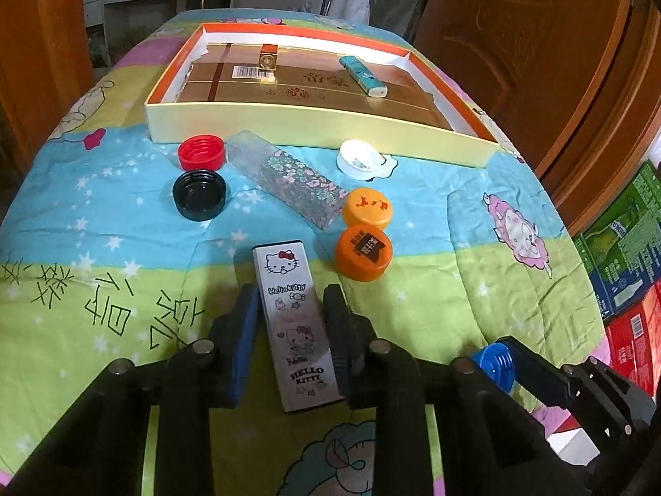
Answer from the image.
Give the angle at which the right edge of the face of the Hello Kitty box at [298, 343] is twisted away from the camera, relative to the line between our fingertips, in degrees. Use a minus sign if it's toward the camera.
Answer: 4
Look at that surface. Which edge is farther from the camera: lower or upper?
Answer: upper
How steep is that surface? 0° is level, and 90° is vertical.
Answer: 5 degrees
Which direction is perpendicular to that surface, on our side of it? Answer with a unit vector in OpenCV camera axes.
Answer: (0.19, -0.48, -0.86)
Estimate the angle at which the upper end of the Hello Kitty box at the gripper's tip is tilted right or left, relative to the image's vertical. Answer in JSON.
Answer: {"direction": "left", "degrees": 12}
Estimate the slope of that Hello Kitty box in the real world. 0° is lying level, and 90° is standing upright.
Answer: 1 degree
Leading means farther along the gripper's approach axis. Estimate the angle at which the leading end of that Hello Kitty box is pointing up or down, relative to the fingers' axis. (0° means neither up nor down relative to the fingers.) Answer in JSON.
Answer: {"direction": "up", "degrees": 40}
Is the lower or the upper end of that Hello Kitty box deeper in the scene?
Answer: upper
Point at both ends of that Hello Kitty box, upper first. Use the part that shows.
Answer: [276, 242] and [311, 409]
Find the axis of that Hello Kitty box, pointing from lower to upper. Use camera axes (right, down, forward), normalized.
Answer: (-0.26, -0.86, 0.44)
